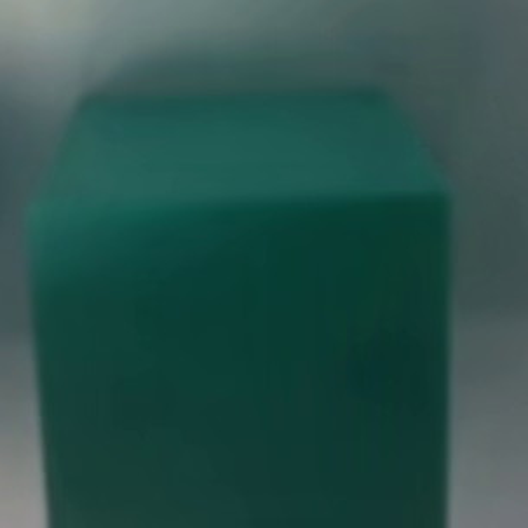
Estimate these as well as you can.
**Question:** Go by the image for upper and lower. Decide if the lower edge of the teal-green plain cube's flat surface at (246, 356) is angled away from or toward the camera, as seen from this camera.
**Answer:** away

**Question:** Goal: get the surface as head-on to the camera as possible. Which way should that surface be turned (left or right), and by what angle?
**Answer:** turn it 4° left

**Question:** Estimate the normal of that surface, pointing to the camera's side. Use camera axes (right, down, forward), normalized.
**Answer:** x=0.08, y=0.32, z=-0.94

